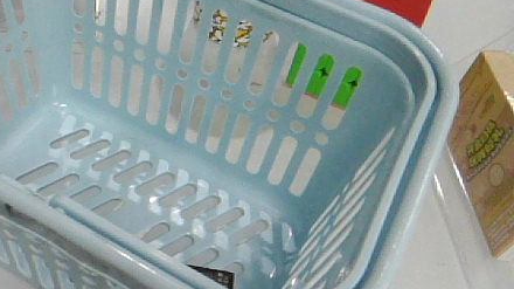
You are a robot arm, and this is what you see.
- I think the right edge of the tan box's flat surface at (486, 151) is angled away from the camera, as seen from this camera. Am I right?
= nope
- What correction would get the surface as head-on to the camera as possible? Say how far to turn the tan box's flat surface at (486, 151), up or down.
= turn it 6° down
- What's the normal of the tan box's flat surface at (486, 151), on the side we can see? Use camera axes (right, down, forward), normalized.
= (-0.96, -0.05, -0.27)
